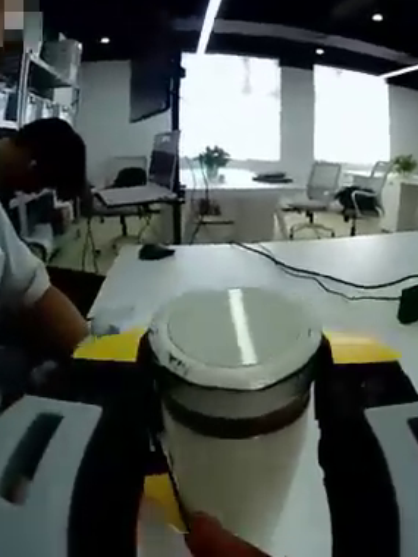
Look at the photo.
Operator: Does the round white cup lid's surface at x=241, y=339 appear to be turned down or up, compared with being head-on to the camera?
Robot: up
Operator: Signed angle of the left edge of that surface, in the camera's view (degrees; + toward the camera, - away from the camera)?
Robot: 4
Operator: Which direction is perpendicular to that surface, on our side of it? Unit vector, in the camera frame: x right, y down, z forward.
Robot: x=0.00, y=-0.83, z=-0.55
